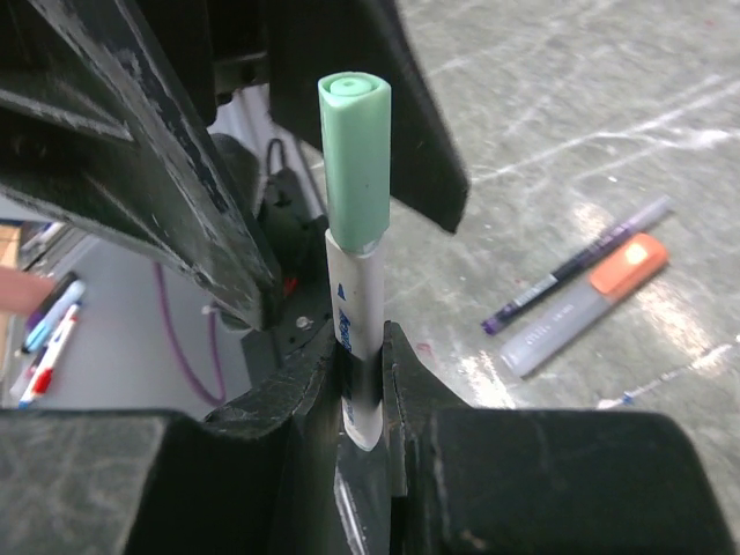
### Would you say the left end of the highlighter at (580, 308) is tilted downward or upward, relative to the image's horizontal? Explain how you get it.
Ends: left (508, 366); right (660, 243)
Result: down

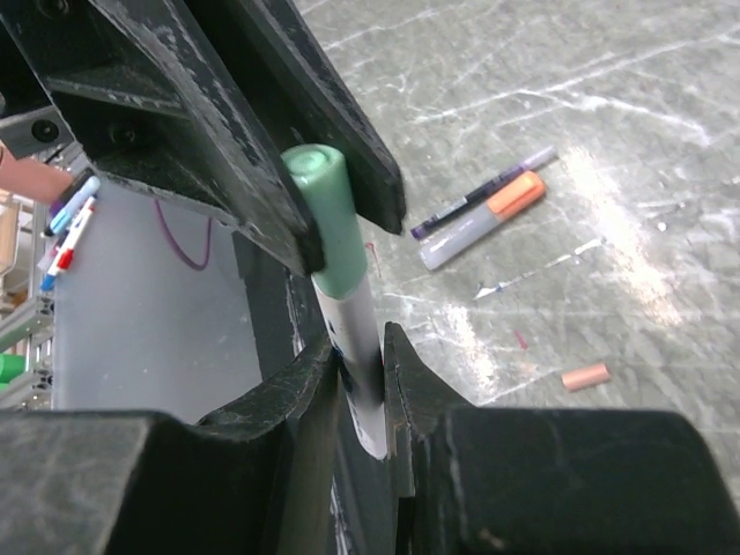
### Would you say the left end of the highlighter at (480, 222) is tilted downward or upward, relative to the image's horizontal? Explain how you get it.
Ends: left (423, 263); right (540, 178)
Result: down

